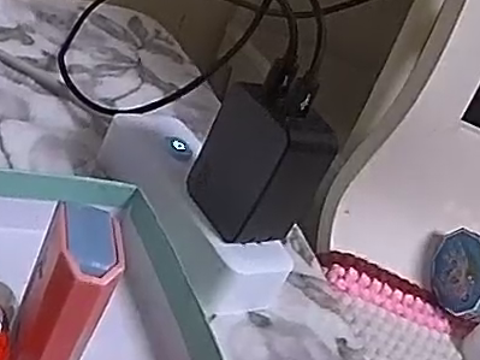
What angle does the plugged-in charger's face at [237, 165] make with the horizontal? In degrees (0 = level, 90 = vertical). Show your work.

Normal (right, down, forward): (-0.68, 0.06, -0.73)
Up: (0.45, -0.77, -0.46)
Result: 89°.

